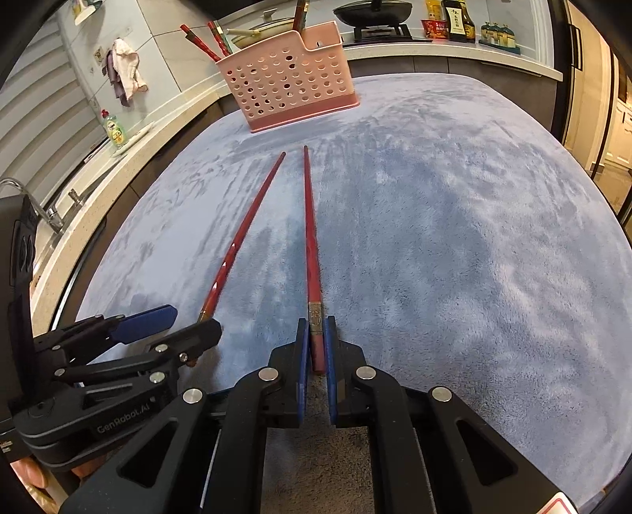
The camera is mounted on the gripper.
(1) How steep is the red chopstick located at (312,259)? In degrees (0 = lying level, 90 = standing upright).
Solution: 3 degrees
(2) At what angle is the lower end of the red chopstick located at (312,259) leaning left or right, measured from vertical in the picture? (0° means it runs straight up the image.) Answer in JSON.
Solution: {"direction": "right", "degrees": 3}
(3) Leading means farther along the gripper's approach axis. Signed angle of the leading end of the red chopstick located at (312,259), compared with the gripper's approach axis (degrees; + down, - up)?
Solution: -35
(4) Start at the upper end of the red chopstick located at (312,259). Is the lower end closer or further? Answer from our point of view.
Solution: Closer
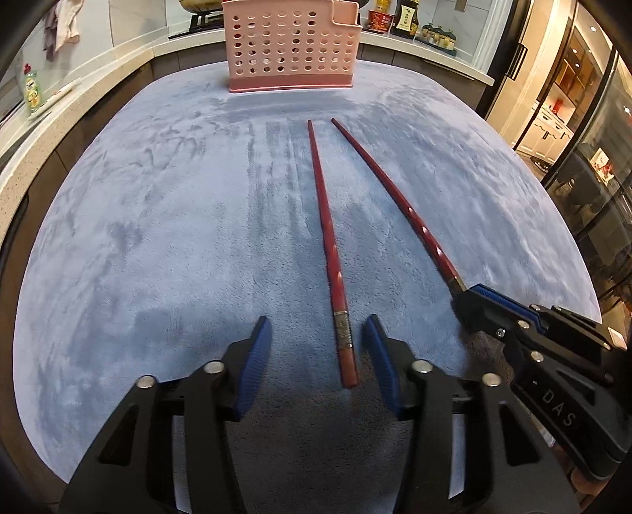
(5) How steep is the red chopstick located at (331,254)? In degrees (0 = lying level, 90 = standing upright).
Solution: 1 degree
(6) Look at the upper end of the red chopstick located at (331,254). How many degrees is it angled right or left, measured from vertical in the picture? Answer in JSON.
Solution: {"direction": "left", "degrees": 9}
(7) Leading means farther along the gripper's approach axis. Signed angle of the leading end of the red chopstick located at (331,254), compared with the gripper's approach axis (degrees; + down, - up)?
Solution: -44
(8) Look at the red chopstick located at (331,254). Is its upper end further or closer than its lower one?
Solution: Further
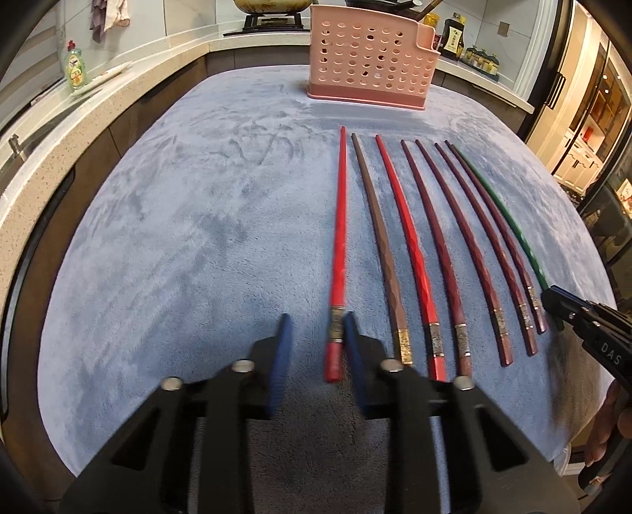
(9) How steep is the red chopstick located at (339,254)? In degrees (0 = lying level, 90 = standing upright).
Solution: 0 degrees
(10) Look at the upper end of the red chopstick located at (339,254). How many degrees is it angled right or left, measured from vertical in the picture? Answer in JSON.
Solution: {"direction": "right", "degrees": 3}
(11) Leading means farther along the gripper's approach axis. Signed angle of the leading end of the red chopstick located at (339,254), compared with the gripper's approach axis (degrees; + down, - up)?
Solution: -42
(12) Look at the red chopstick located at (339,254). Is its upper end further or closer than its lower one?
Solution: Further
